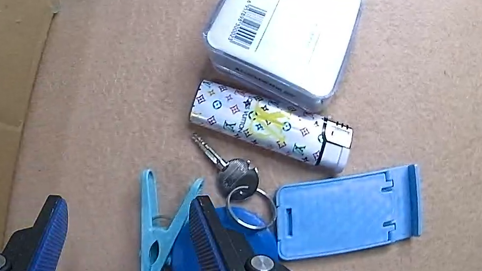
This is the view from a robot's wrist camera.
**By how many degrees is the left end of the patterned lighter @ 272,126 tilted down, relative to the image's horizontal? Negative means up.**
-20

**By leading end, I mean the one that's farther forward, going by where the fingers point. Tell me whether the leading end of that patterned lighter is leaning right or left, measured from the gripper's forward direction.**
Left.

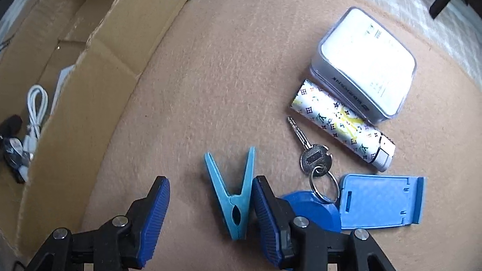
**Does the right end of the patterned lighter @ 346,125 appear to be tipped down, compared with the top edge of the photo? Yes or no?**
Yes.

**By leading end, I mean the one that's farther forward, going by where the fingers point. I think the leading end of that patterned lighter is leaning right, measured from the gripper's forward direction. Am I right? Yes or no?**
No.

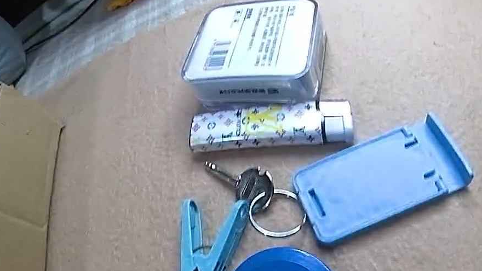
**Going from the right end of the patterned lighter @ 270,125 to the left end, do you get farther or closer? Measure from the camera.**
Farther.

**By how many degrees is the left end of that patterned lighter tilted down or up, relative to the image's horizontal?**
Down by 4°.

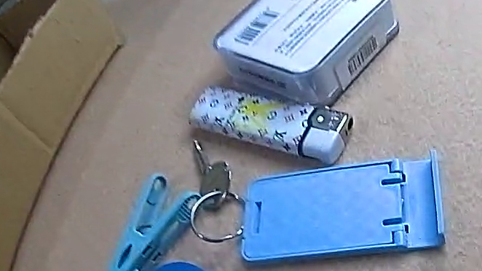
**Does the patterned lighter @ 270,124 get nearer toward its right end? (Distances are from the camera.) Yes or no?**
Yes.

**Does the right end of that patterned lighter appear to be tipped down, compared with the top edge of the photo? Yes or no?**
Yes.

